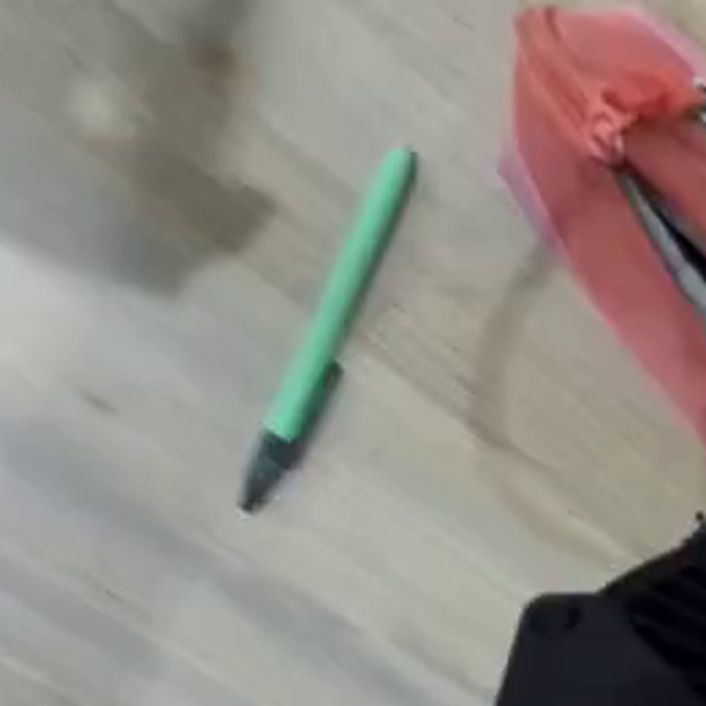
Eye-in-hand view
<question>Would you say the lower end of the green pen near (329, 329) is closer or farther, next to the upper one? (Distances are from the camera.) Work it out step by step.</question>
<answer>Ends: lower (250, 511); upper (406, 149)
Axis, upper to lower (right, down, forward): x=-0.37, y=0.88, z=0.28
Result: Farther.</answer>
